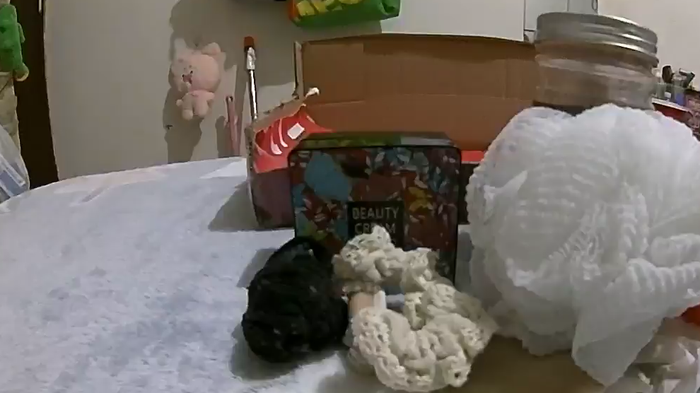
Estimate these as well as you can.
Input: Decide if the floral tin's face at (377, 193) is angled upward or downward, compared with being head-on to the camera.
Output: down
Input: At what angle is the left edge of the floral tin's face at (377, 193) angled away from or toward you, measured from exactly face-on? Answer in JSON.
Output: {"direction": "away", "degrees": 2}
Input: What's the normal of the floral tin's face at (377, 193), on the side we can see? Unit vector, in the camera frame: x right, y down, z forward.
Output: (-0.08, 0.28, -0.96)
